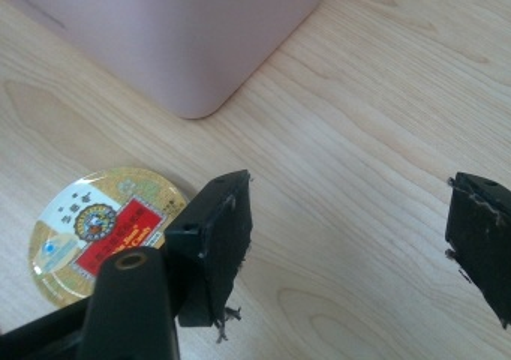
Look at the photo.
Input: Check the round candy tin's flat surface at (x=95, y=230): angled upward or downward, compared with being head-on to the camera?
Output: upward
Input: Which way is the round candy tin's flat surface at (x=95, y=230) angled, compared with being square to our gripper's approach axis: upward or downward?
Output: upward
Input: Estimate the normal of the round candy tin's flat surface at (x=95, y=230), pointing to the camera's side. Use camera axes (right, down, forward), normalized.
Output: [-0.05, -0.35, -0.94]
